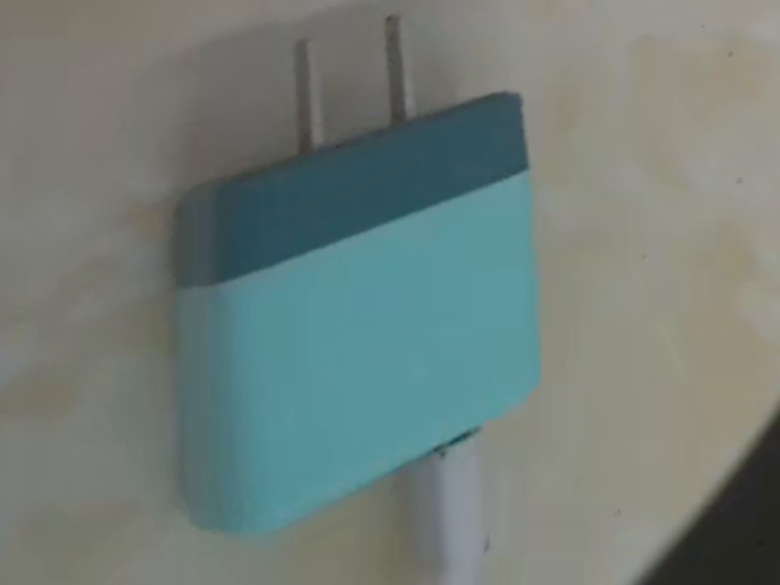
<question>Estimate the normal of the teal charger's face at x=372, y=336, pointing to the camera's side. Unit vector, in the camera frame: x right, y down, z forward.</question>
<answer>(0.34, 0.07, -0.94)</answer>
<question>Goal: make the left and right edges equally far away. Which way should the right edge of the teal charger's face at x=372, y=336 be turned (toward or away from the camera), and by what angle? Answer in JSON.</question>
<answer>{"turn": "toward", "degrees": 20}</answer>
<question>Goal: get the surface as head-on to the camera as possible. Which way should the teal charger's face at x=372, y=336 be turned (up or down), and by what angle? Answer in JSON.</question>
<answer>{"turn": "up", "degrees": 5}</answer>
